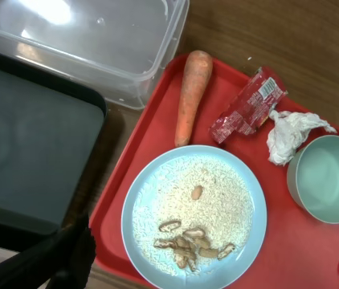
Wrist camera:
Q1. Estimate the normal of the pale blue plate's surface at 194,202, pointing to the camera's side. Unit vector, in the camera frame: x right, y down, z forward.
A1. (0.08, -0.11, -0.99)

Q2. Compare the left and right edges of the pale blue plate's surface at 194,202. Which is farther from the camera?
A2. right

